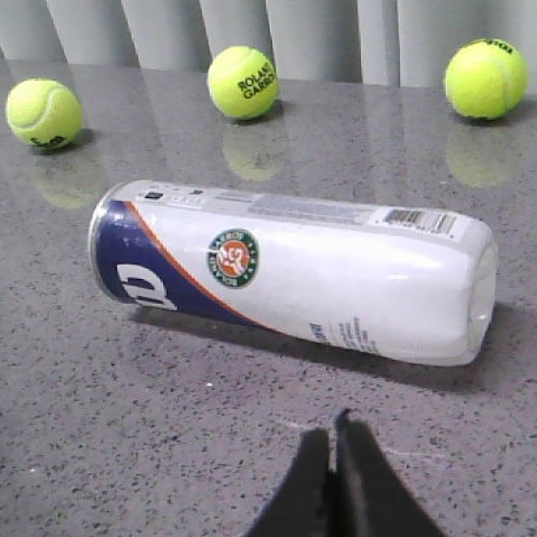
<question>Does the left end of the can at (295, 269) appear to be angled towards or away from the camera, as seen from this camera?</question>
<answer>away from the camera</answer>
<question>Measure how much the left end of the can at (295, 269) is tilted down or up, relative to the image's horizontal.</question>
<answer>10° up</answer>
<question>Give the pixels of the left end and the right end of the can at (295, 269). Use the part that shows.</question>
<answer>(88, 233) and (494, 302)</answer>
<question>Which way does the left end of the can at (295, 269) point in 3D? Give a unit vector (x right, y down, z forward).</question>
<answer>(-0.88, -0.15, 0.46)</answer>
